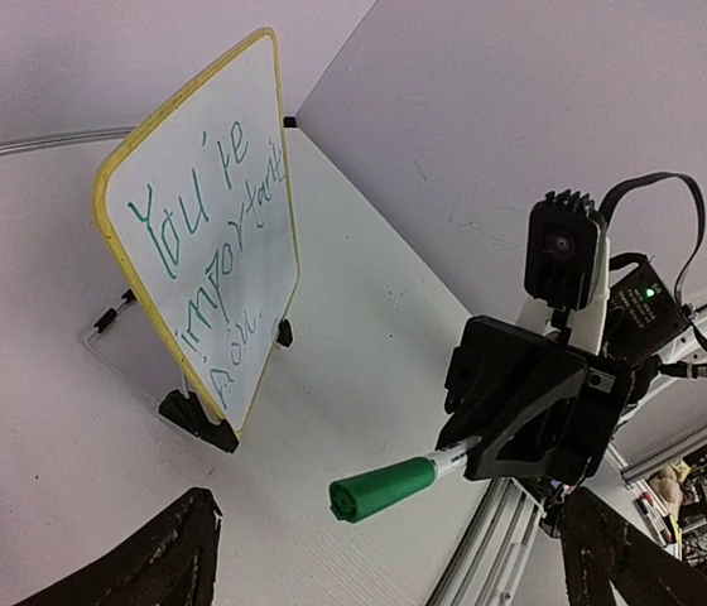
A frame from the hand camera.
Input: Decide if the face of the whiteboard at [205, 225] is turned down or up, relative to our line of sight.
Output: down
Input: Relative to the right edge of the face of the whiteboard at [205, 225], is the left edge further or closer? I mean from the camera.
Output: closer
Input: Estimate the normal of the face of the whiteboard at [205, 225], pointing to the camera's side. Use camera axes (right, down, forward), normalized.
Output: x=0.97, y=0.18, z=-0.13
